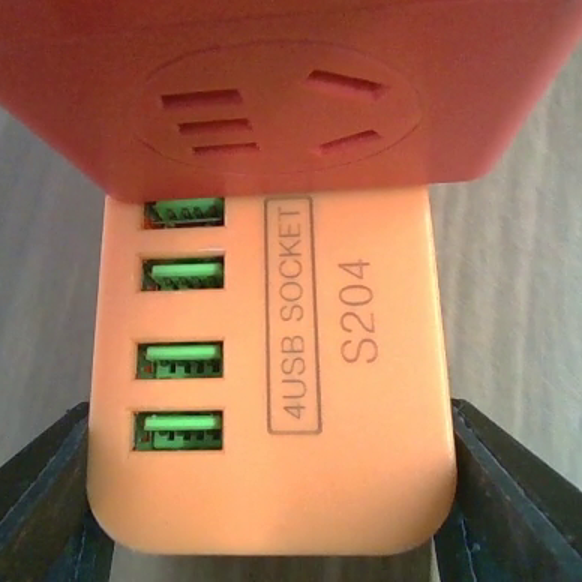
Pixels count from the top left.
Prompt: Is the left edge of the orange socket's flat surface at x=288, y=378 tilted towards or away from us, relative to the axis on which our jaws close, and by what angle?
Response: 5° away

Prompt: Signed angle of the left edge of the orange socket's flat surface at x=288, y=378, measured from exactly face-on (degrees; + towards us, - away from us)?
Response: -4

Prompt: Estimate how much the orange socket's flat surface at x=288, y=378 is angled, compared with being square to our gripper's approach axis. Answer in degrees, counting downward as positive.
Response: -39

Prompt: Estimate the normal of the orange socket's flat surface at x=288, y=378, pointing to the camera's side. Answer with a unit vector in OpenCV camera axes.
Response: (-0.06, -0.13, -0.99)

